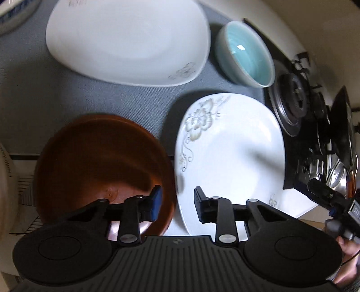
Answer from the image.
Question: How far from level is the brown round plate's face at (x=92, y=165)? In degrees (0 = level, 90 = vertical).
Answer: 1°

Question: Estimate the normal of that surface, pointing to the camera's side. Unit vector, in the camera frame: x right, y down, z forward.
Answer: x=0.49, y=-0.04, z=-0.87

